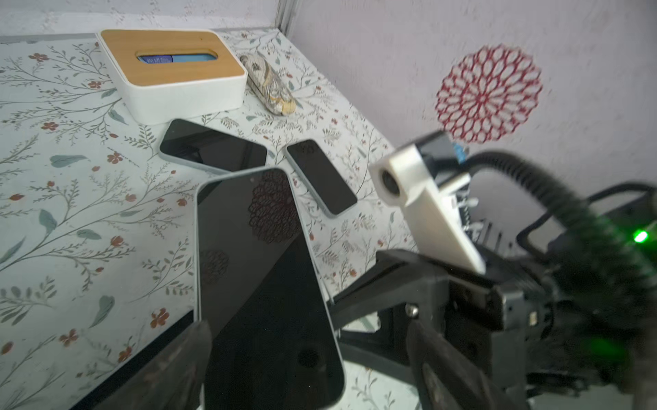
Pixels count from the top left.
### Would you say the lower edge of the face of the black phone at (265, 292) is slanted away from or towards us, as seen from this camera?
towards

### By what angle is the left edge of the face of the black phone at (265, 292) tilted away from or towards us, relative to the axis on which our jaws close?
2° towards

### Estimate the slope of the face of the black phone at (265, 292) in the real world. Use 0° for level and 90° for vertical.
21°

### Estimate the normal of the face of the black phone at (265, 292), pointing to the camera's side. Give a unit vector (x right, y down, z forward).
x=0.09, y=-0.51, z=-0.85

